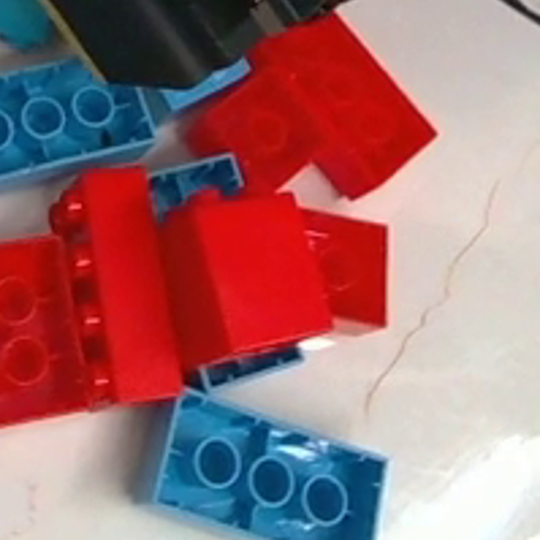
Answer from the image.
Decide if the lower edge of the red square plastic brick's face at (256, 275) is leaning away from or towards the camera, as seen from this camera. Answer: towards
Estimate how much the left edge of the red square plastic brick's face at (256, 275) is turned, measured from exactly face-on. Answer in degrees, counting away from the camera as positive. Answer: -28
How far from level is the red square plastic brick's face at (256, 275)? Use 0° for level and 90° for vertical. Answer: 6 degrees
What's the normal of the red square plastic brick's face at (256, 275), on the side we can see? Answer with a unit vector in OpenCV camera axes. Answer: [0.46, -0.25, -0.85]
